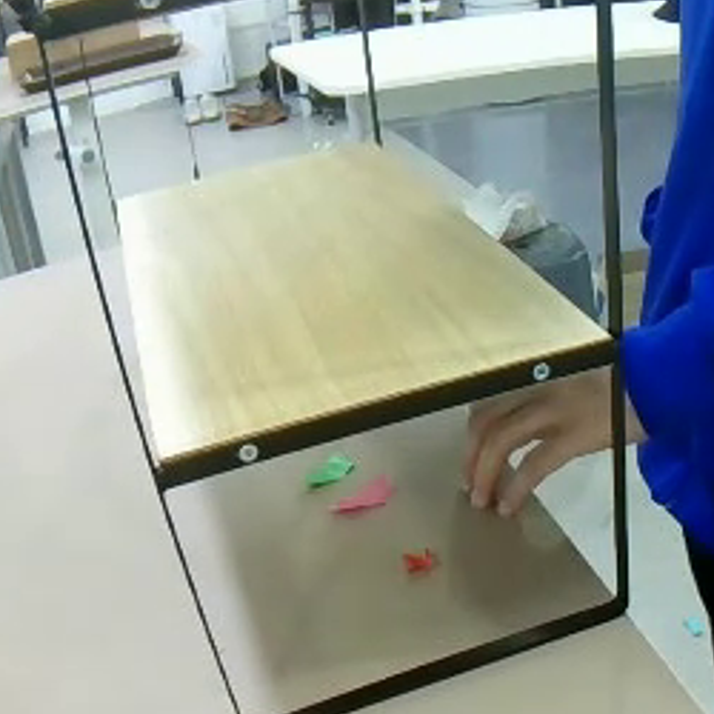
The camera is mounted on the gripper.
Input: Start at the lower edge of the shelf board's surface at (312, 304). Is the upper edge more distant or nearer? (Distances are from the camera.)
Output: more distant
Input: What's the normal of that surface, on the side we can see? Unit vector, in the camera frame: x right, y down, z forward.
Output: x=-0.15, y=-0.88, z=-0.44
